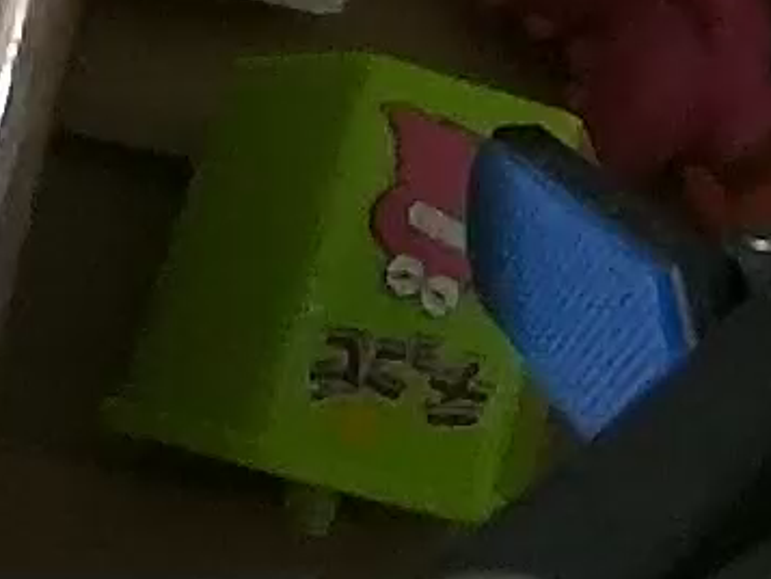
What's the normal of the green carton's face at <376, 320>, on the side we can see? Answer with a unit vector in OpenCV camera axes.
x=0.31, y=-0.07, z=-0.95
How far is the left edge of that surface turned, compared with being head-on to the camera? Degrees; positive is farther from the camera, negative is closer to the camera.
-18
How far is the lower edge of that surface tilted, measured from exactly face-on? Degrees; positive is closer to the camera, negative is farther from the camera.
3
